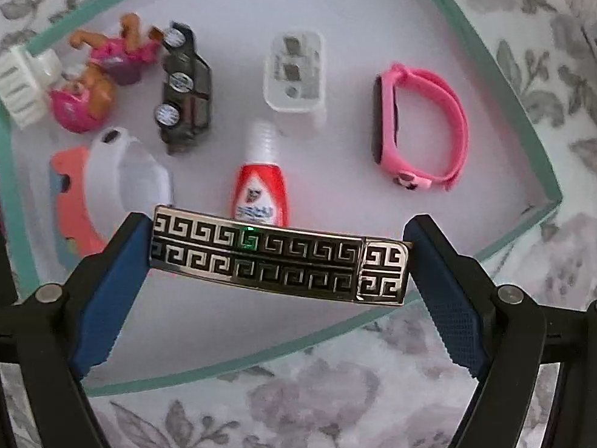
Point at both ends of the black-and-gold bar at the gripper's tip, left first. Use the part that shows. (145, 235) and (408, 275)
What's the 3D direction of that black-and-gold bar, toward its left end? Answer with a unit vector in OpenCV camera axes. (-0.99, -0.13, 0.07)
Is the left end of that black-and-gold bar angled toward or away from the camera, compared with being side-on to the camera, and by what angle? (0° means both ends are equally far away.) 7° away.
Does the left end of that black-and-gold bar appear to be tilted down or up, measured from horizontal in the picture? Up.
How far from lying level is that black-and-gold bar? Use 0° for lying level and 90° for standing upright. 2°.
